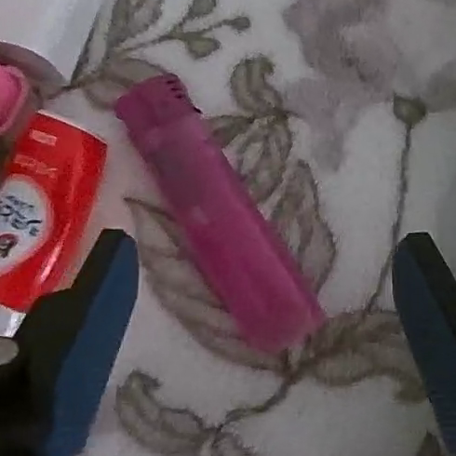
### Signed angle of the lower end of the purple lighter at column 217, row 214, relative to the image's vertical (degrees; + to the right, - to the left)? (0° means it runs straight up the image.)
31

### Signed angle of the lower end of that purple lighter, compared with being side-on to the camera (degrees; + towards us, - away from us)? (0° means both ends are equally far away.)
11

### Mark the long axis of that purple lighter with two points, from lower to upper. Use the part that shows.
column 297, row 343 and column 141, row 82

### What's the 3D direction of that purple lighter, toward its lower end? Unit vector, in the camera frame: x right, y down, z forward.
(0.51, 0.85, -0.15)

